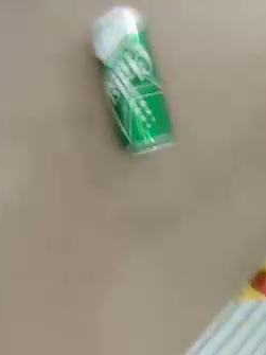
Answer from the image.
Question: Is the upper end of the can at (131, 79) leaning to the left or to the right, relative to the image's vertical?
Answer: Left.

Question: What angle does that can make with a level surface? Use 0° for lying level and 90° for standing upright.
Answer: 4 degrees.

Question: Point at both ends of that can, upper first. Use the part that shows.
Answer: (113, 8) and (152, 150)

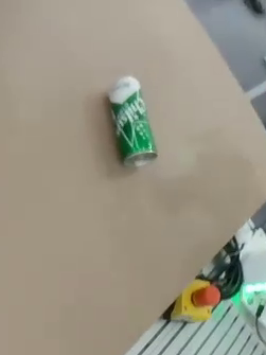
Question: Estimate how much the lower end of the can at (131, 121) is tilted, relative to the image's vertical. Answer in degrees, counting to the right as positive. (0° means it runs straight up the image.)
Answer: 14

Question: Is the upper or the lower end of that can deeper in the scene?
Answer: Upper.

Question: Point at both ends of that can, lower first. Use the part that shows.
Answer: (142, 165) and (120, 77)

